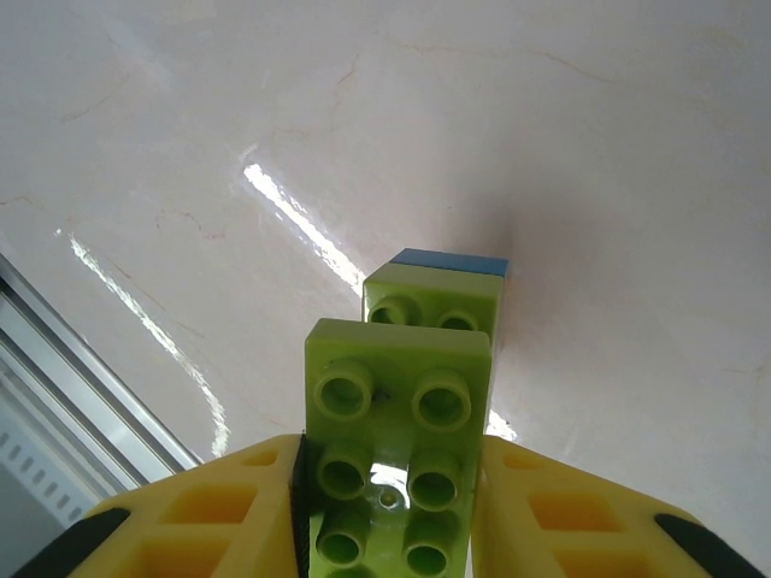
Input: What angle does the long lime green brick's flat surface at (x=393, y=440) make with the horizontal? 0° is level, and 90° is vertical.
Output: 9°.
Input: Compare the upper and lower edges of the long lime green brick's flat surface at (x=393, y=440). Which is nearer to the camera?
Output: The upper edge.
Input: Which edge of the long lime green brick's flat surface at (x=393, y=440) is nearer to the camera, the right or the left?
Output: The right edge.
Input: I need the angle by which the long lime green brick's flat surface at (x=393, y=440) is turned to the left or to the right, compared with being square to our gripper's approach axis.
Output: 8° to the left.
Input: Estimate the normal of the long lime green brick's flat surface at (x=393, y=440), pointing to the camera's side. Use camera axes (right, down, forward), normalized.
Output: (-0.13, 0.24, -0.96)
